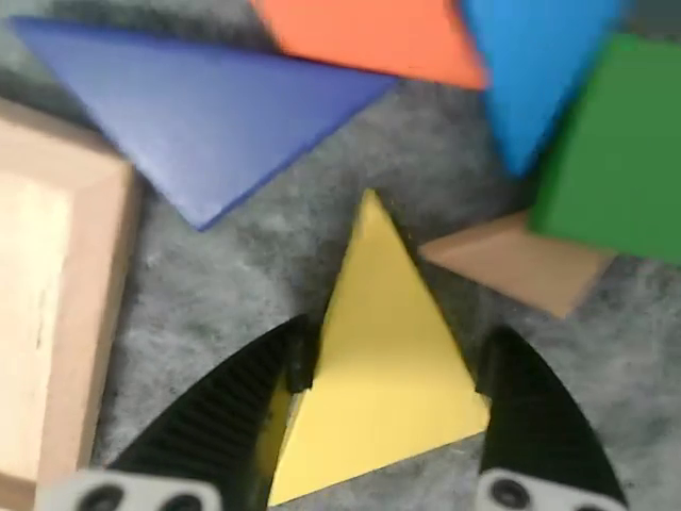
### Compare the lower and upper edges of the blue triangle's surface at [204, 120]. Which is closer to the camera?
upper

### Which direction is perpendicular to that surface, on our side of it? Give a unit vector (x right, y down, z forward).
[-0.02, 0.43, -0.90]

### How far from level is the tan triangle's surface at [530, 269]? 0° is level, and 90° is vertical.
1 degree

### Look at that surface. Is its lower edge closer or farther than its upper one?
farther

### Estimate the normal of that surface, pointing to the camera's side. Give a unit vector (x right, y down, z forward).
[-0.05, 0.44, -0.90]

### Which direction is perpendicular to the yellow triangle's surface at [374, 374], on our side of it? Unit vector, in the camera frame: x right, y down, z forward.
[-0.03, 0.41, -0.91]

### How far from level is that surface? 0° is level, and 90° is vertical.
2 degrees

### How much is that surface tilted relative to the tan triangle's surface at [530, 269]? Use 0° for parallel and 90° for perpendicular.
2 degrees

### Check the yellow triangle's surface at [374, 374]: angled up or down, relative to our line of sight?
down

